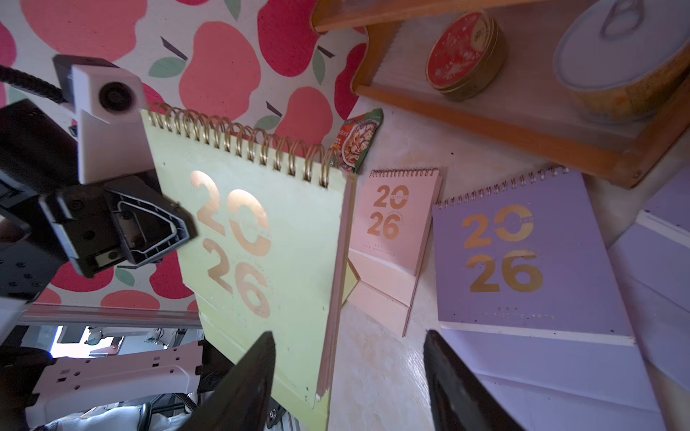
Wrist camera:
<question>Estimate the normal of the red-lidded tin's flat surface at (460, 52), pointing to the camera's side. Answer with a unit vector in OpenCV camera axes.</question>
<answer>x=-0.80, y=-0.17, z=-0.58</answer>
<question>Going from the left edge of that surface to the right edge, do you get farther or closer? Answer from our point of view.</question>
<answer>Closer.</answer>
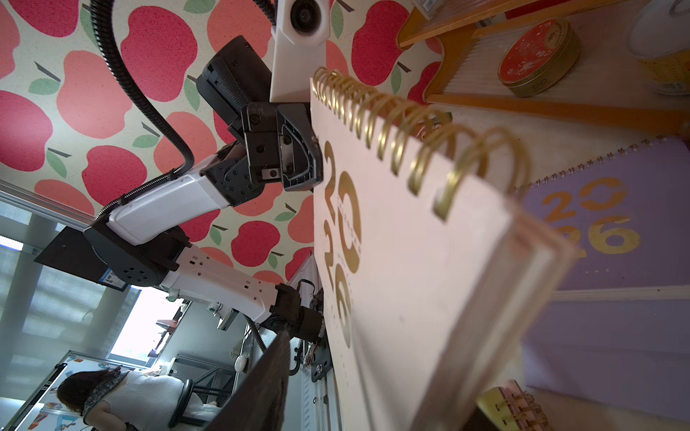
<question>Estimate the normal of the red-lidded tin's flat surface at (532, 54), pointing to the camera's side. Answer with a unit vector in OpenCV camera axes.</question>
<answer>x=-0.86, y=-0.35, z=-0.38</answer>
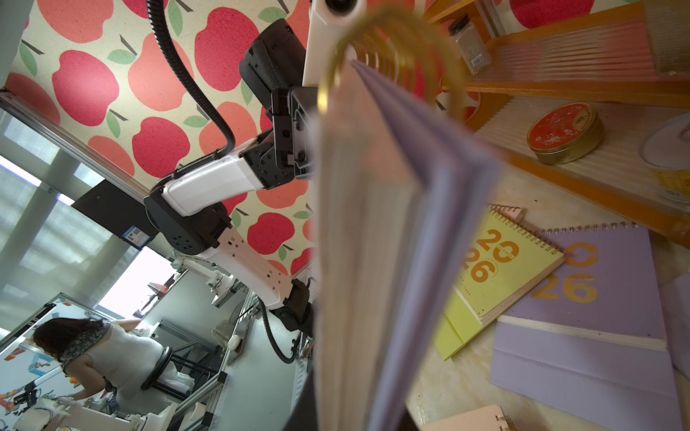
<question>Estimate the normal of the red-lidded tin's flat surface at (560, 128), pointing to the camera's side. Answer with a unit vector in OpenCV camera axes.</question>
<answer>x=-0.72, y=-0.57, z=-0.40</answer>
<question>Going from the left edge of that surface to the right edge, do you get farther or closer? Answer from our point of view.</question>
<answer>Closer.</answer>
